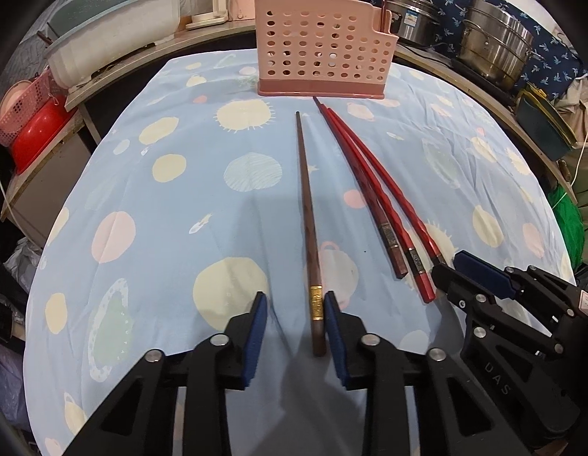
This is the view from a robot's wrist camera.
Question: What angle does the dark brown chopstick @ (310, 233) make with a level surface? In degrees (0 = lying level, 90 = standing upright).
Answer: 1°

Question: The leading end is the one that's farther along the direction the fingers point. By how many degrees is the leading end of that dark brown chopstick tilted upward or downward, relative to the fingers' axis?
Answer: 44° upward

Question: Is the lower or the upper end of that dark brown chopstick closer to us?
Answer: the lower end

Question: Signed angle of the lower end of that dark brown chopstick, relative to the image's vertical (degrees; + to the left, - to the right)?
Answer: -5

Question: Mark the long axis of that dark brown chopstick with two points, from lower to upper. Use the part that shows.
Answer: (319, 356) and (297, 111)

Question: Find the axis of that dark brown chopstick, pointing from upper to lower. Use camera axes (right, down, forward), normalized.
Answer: (0.04, 0.84, -0.55)

